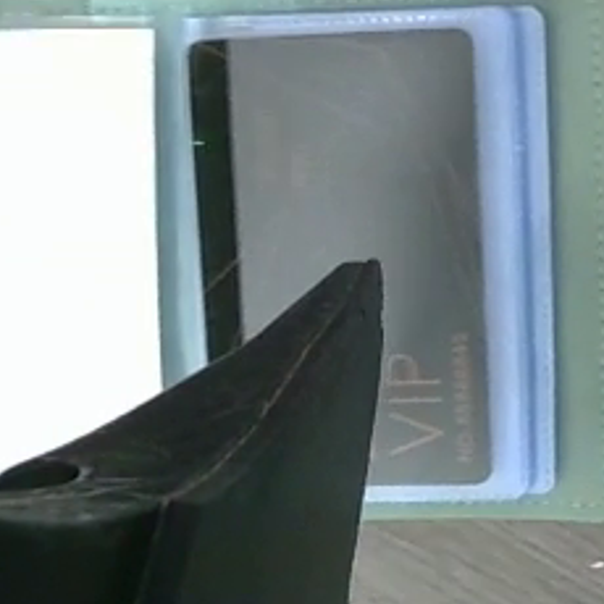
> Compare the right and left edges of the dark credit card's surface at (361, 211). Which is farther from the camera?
The left edge.
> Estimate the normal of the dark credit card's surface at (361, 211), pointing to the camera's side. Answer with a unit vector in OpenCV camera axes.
[-0.24, 0.22, -0.95]
